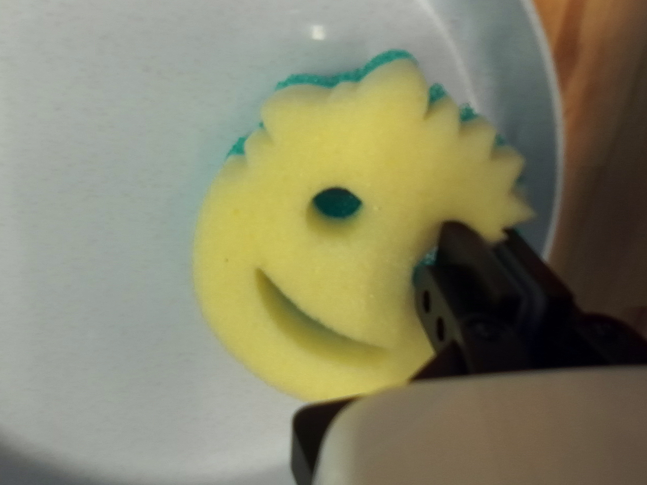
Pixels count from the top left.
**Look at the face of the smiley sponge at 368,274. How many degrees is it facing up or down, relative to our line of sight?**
23 degrees down

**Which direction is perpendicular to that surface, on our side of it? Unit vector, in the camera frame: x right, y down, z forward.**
[0.05, 0.33, -0.94]

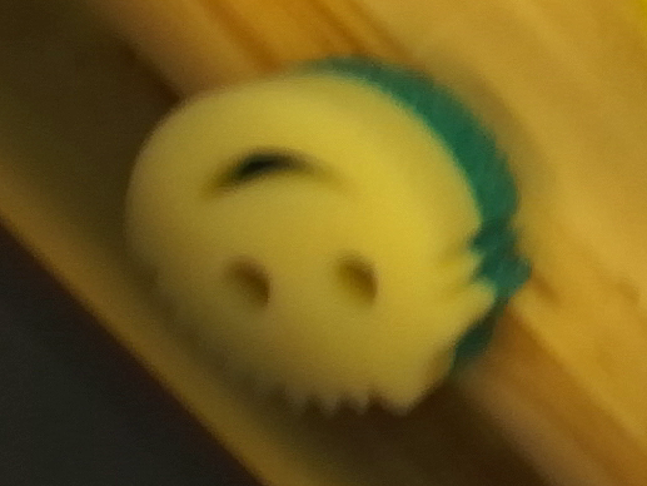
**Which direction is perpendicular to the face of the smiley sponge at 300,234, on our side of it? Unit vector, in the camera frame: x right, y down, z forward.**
[-0.59, 0.35, -0.73]

